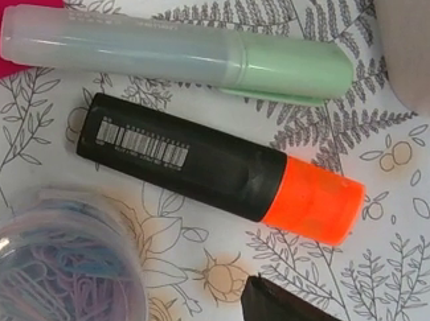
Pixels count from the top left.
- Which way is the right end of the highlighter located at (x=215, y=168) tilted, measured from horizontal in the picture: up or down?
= Down.
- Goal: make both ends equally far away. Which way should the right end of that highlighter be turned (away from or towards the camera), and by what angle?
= Turn it towards the camera by 13°.
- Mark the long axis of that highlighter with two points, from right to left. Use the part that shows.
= (x=356, y=219) and (x=84, y=120)
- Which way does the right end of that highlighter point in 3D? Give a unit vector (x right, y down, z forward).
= x=0.91, y=0.35, z=0.21
